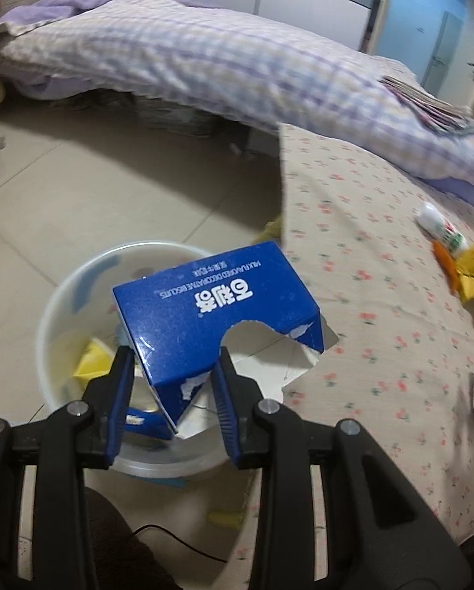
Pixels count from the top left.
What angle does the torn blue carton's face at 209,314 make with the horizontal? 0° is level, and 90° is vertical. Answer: 1°.
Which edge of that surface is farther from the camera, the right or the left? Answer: The right edge.
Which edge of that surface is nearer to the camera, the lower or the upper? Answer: The lower edge.
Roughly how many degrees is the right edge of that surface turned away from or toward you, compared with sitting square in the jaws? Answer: 3° away from me.
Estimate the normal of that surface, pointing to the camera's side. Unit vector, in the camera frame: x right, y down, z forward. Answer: (0.27, -0.46, -0.85)
